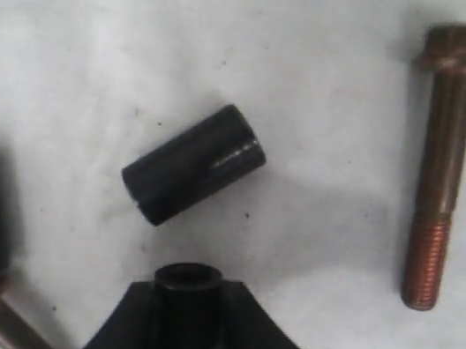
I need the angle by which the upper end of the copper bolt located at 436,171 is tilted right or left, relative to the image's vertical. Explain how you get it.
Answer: Ends: upper 448,24; lower 425,311
Result: Right by 5°
